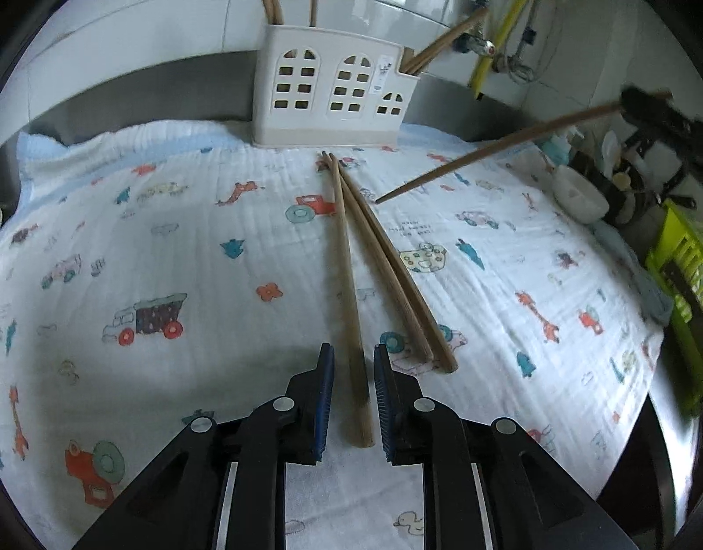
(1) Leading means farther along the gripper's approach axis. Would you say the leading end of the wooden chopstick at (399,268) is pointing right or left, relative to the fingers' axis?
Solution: Left.
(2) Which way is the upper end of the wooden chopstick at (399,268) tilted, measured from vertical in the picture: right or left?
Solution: Left.
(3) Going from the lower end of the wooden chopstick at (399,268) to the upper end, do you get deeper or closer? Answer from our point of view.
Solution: Deeper.
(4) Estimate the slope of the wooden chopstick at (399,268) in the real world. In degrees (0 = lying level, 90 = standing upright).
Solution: 1°.
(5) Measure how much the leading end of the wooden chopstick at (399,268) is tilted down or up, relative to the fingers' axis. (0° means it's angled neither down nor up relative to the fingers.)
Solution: Up by 39°.
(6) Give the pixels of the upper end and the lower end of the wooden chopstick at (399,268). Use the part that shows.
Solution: (340,168) and (452,372)
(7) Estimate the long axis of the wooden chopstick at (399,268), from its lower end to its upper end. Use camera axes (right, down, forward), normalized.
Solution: x=-0.31, y=-0.75, z=0.58
